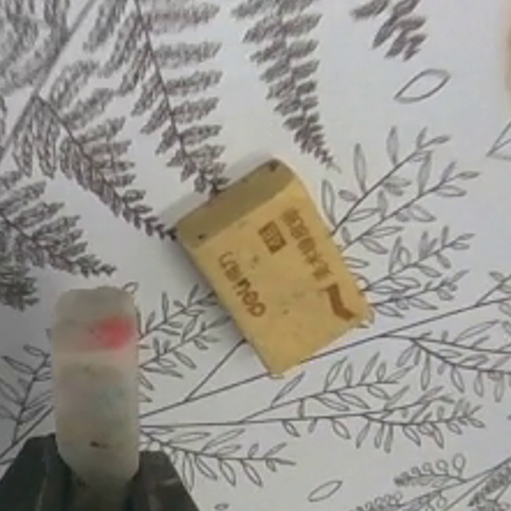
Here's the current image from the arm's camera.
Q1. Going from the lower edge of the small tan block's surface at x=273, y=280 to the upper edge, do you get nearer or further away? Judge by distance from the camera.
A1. Nearer

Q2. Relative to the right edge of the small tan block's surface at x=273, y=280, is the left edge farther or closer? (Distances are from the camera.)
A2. Closer

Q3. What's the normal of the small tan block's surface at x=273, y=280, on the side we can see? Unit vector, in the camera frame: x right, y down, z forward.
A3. [0.34, 0.41, -0.85]

